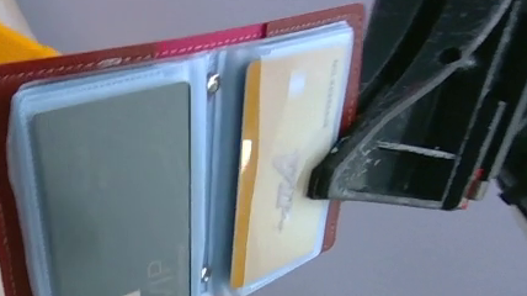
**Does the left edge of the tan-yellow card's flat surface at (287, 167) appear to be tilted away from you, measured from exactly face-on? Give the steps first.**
Normal (right, down, forward): (0.81, 0.21, -0.55)
Result: no

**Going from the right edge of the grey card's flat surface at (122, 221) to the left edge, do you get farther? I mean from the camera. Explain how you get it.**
Normal (right, down, forward): (0.68, 0.22, -0.70)
Result: no

